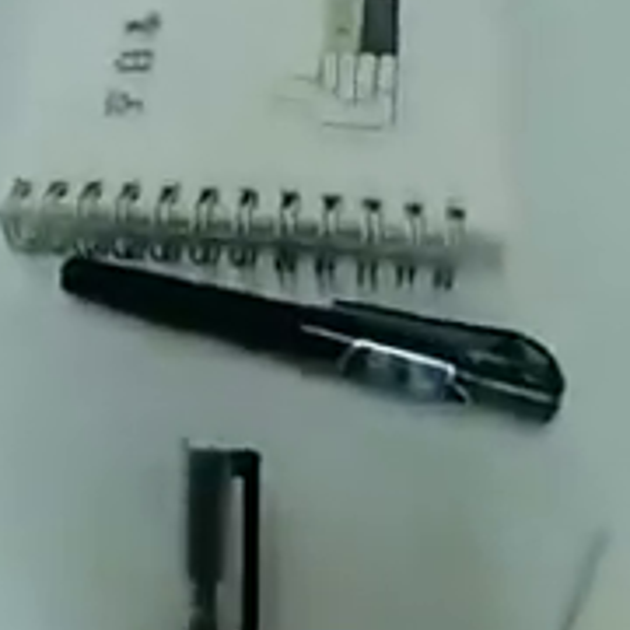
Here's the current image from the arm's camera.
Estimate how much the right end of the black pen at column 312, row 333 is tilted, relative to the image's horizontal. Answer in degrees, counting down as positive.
12
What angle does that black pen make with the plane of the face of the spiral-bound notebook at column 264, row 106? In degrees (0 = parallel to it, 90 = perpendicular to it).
1 degree
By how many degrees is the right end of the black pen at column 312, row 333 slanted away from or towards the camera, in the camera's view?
6 degrees towards
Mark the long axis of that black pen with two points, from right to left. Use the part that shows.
column 563, row 390 and column 59, row 279
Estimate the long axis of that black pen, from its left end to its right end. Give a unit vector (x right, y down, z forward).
[0.97, 0.21, -0.09]
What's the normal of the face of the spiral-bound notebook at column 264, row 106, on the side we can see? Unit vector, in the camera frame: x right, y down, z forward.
[-0.03, -0.29, -0.96]
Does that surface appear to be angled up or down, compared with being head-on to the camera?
Up
